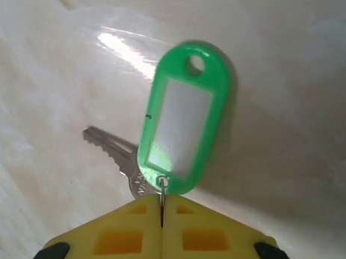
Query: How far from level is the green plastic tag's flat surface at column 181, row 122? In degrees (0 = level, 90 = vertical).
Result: 3 deg
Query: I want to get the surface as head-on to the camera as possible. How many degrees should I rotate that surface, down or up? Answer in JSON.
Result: {"turn": "up", "degrees": 25}
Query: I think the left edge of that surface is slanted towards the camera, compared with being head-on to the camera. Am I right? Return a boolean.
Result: False
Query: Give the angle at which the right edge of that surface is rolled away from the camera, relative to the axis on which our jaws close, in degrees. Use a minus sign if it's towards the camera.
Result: -25
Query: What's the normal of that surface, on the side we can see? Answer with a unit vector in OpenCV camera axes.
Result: (-0.39, 0.41, -0.82)
